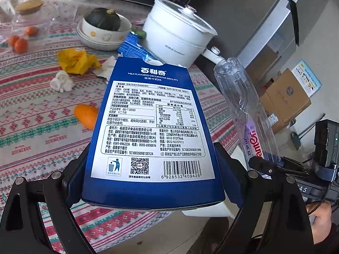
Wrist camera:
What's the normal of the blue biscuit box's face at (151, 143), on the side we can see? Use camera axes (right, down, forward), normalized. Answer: (0.24, -0.56, -0.79)
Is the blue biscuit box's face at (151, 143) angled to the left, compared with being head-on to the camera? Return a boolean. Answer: False
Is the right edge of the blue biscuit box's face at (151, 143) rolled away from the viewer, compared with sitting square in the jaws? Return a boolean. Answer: True
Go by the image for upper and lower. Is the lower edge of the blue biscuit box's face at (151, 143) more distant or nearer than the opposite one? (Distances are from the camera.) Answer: Nearer.
